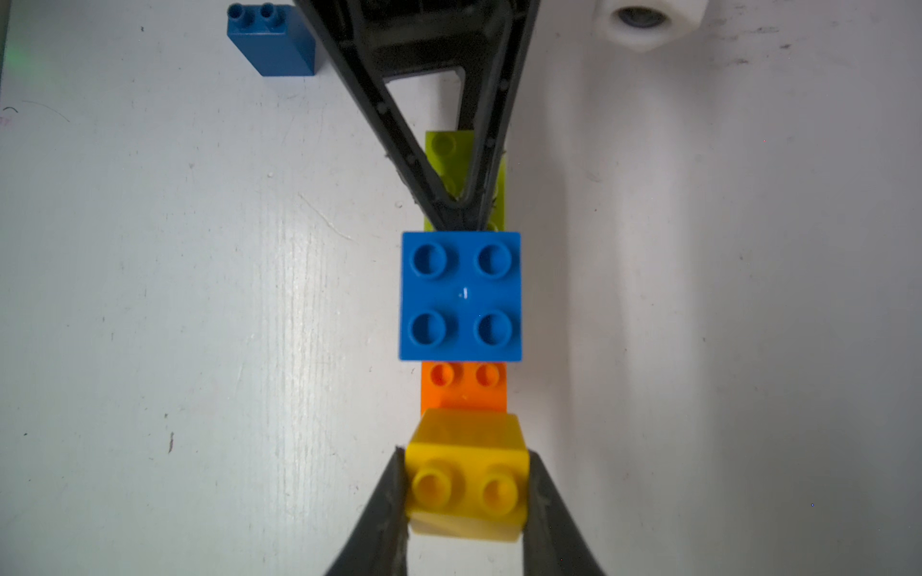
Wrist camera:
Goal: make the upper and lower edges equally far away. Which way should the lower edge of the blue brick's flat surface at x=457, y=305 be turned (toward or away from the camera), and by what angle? Turn it 1 deg away from the camera
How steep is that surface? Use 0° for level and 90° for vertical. 2 deg
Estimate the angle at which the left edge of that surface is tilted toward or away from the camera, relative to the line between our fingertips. 1 deg toward the camera
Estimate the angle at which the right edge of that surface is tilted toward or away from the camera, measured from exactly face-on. 0 deg
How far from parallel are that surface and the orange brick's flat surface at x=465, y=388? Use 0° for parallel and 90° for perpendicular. 4 deg
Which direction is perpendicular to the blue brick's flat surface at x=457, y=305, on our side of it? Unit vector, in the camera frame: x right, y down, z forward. [0.01, -0.07, -1.00]
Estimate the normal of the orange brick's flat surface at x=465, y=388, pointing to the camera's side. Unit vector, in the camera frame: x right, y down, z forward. [-0.05, -0.03, -1.00]
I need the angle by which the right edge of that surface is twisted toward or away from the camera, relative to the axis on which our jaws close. 2 deg toward the camera
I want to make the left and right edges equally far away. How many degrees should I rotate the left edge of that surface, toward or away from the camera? Turn it 2 deg toward the camera
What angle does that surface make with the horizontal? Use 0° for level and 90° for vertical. 5 deg
